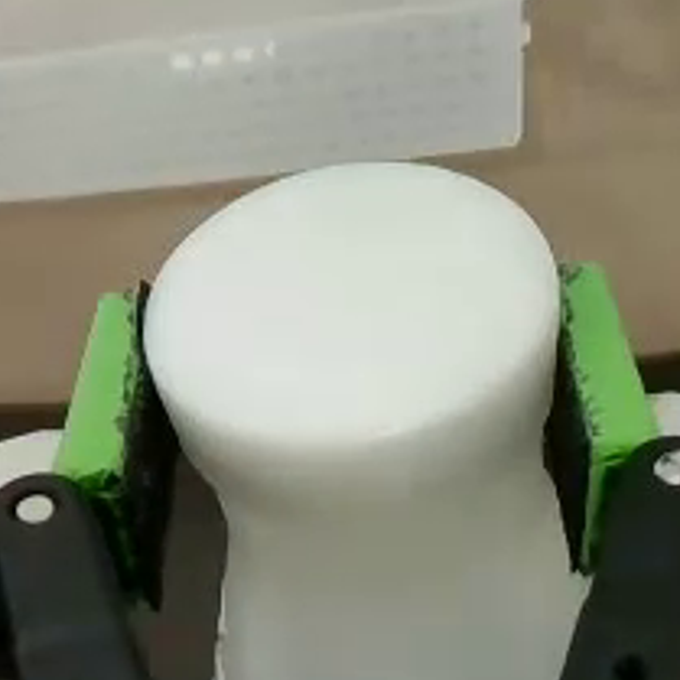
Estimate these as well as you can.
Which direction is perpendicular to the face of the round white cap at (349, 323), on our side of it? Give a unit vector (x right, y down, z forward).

[-0.11, -0.66, -0.74]

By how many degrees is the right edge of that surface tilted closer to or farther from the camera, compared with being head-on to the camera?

Closer to the camera by 8 deg

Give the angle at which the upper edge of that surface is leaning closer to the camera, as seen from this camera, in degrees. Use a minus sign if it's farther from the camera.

-42

